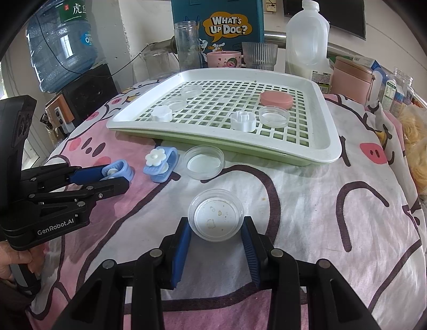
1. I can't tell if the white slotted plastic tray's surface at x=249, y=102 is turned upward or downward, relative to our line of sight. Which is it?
Upward.
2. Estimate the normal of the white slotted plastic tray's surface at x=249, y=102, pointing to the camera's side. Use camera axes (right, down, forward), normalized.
[-0.12, -0.69, -0.72]
